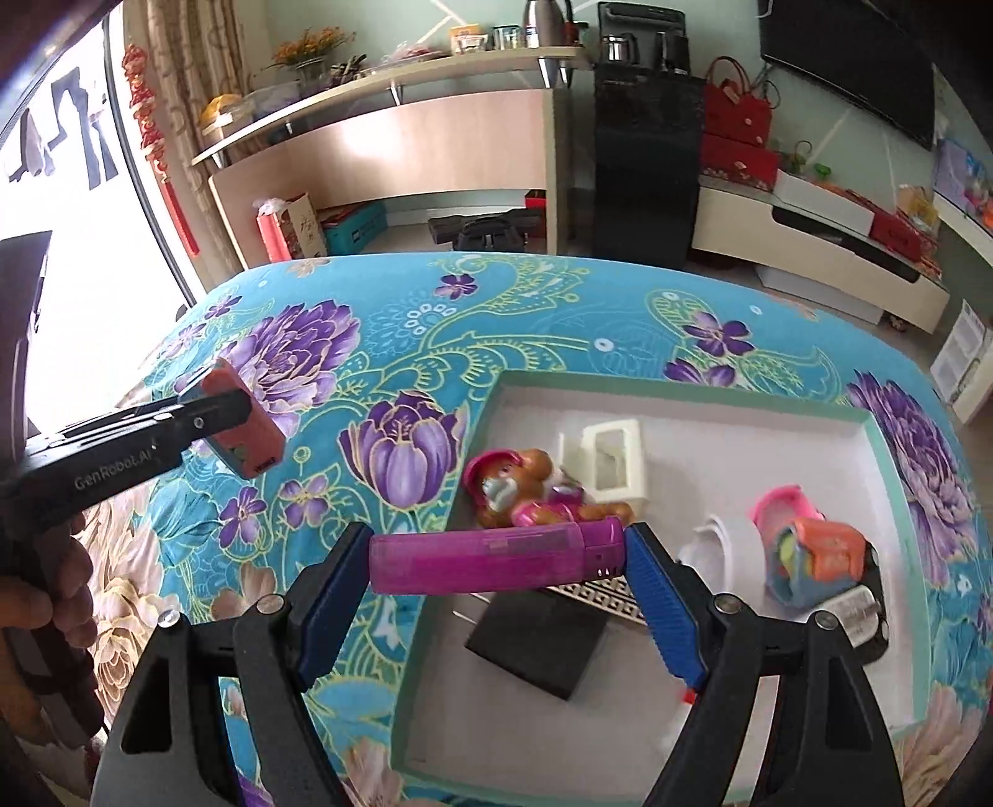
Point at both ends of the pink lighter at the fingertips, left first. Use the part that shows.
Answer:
(x=369, y=565) and (x=625, y=545)
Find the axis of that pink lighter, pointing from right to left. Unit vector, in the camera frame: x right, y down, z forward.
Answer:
(-1.00, 0.06, -0.06)
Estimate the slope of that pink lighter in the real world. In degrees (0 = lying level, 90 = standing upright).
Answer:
6 degrees
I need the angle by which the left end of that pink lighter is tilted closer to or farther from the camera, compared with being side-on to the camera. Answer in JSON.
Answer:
{"direction": "closer", "degrees": 2}
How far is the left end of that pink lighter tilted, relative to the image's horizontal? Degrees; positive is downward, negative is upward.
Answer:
4
